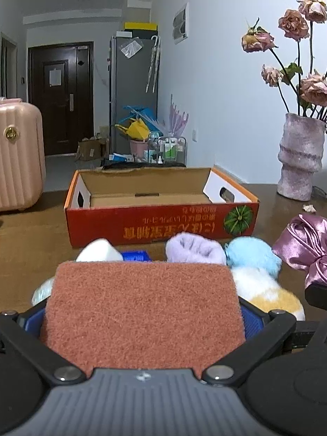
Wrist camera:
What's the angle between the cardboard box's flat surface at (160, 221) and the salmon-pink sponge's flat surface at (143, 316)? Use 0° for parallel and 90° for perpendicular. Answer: 78 degrees
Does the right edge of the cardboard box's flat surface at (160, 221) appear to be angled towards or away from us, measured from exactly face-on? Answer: away
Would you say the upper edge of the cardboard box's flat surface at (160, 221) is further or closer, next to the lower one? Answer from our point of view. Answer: closer
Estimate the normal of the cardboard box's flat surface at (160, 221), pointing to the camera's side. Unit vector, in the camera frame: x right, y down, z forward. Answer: (0.22, 0.48, -0.85)
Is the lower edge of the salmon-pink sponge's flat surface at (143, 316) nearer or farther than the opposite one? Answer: nearer
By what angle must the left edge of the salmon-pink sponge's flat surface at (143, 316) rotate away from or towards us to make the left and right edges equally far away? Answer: turn it away from us by 2 degrees
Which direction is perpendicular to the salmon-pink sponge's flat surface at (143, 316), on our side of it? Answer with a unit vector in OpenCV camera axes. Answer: (0.08, -0.76, -0.65)
